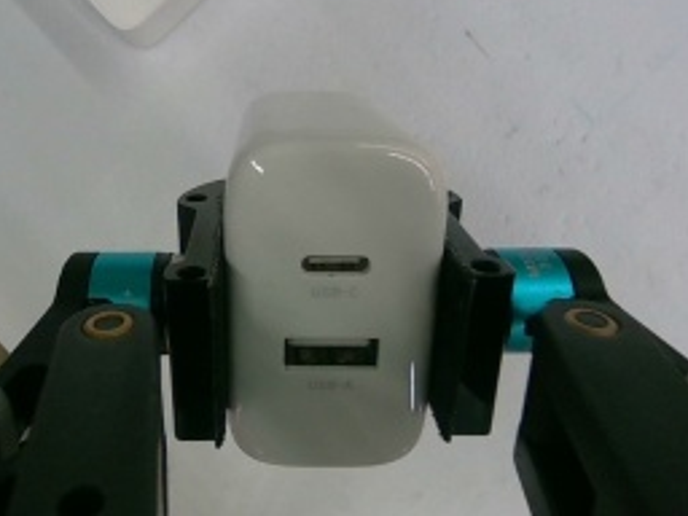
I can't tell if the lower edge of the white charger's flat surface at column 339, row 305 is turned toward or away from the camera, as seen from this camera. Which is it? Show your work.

Normal (right, down, forward): (0.12, 0.37, -0.92)
Result: away

